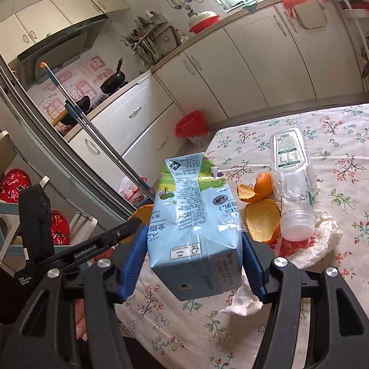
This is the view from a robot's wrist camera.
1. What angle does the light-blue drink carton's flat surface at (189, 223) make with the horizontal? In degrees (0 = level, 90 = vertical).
22 degrees.
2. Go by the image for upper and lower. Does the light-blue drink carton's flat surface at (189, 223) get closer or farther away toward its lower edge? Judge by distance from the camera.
Closer.
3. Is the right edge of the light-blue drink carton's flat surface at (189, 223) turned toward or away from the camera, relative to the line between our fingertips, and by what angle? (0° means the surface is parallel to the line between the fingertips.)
Toward by 13 degrees.
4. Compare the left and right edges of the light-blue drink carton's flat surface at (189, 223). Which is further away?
Left.
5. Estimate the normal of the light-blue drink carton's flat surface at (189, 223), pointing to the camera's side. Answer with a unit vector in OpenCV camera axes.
x=-0.24, y=-0.86, z=-0.46
